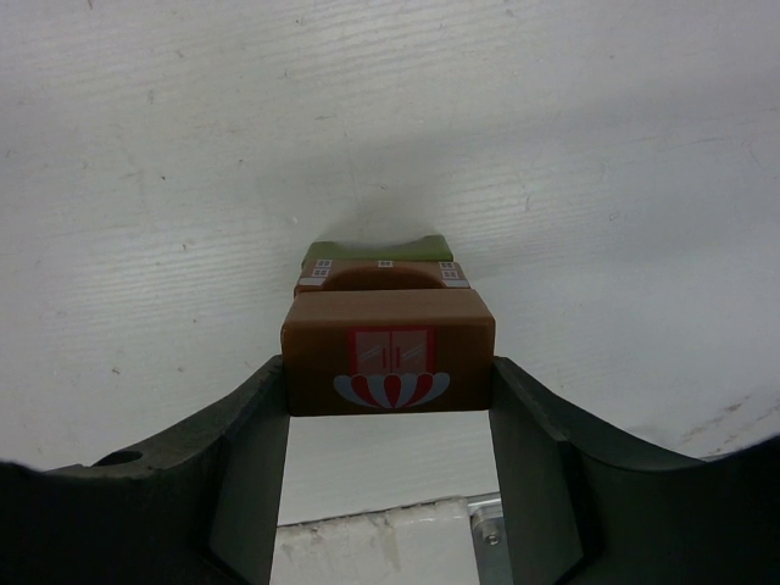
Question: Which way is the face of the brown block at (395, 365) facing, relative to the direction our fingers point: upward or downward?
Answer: upward

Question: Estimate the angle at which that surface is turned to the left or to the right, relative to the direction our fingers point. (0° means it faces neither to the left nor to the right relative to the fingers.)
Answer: to the right by 3 degrees

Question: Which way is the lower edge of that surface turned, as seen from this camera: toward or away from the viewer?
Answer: away from the viewer

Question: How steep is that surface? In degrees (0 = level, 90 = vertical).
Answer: 3 degrees

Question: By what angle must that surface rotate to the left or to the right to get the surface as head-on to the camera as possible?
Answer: turn it to the left by 3 degrees

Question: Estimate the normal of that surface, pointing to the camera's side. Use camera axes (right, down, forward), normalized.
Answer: (0.03, 0.31, -0.95)

